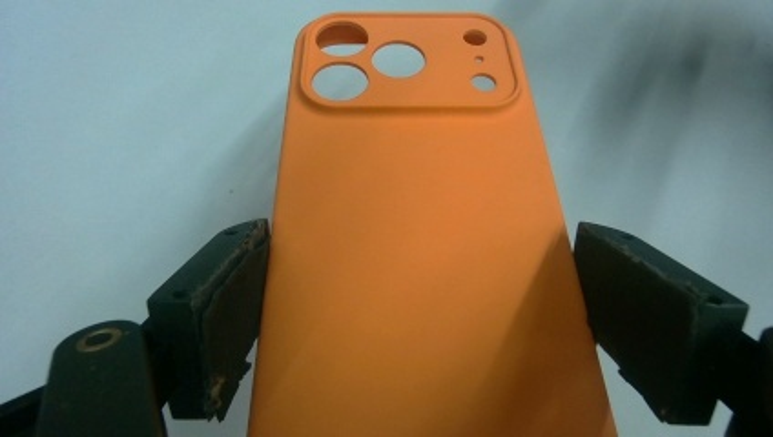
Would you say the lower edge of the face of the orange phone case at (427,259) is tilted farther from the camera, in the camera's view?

Nope

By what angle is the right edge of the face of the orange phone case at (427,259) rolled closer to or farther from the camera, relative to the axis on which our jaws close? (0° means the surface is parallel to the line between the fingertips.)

3 degrees farther

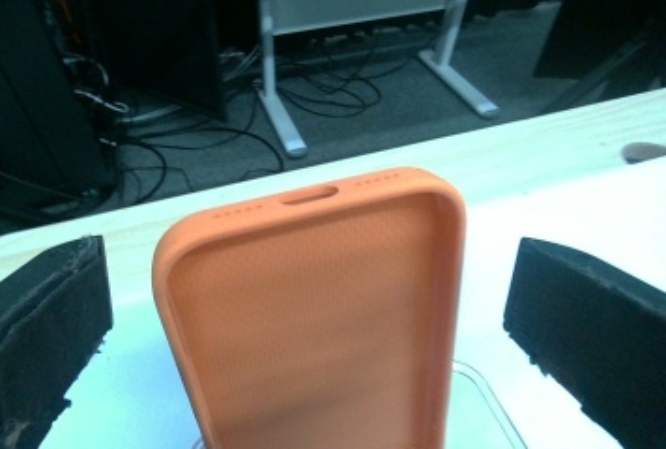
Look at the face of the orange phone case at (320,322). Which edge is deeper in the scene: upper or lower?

Lower

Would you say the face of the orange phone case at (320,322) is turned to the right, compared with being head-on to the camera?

Yep

